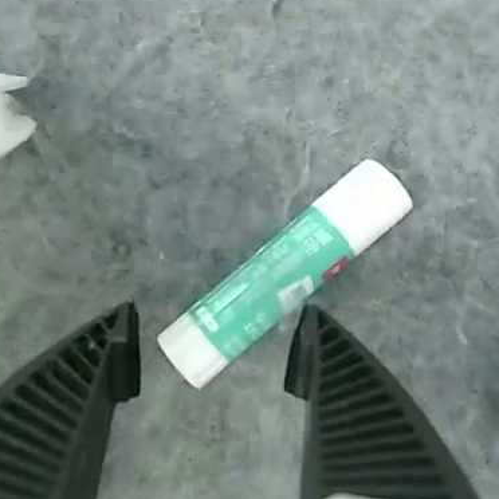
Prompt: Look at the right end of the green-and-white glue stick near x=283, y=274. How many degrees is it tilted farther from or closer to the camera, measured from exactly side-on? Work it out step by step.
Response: Ends: right x=395, y=178; left x=175, y=367
Axis, left to right (right, down, forward): [0.76, -0.65, 0.09]
Result: 7 degrees farther from the camera

